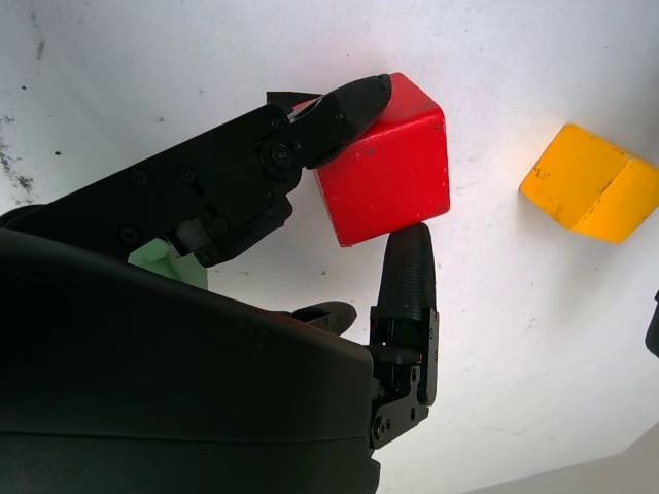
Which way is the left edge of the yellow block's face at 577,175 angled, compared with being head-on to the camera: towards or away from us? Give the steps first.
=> Normal (right, down, forward): (-0.90, -0.12, -0.42)
Result: away
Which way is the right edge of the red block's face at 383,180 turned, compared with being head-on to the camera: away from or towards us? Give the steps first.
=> Normal (right, down, forward): (0.23, 0.59, -0.77)
Result: away
